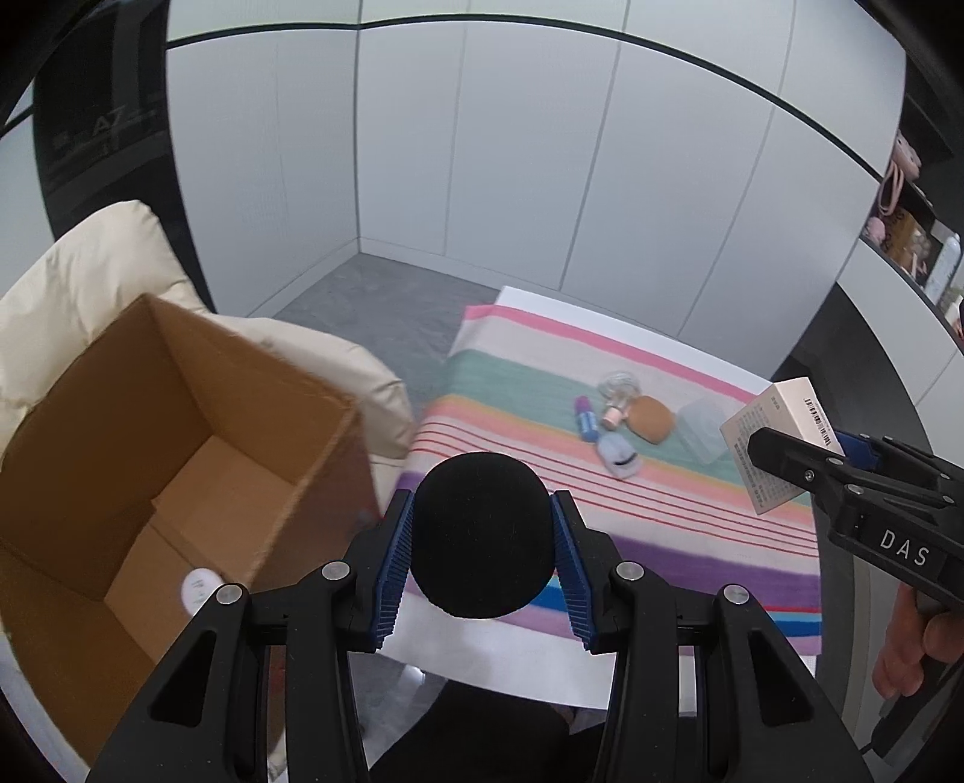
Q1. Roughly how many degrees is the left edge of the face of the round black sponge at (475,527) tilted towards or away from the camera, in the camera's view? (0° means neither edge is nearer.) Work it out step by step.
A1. Normal (right, down, forward): x=0.08, y=-0.46, z=-0.88
Result: 3° towards the camera

